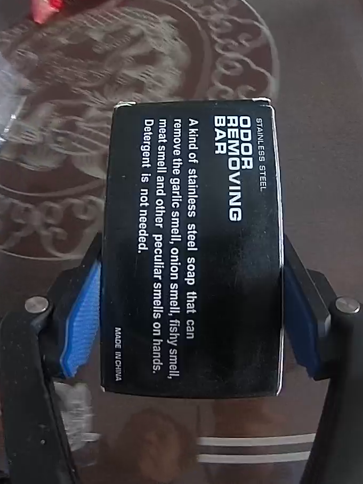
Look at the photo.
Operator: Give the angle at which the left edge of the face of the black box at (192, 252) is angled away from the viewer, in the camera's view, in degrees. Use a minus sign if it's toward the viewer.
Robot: 3
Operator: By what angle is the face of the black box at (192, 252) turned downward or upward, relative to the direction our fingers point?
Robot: up by 36 degrees
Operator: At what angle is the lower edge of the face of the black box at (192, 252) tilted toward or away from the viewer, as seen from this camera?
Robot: toward by 4 degrees
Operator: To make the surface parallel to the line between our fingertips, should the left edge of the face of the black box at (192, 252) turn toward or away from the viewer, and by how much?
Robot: turn it toward the viewer by 4 degrees
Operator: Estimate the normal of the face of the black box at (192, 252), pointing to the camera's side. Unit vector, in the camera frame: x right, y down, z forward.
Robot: [-0.08, -0.11, -0.99]
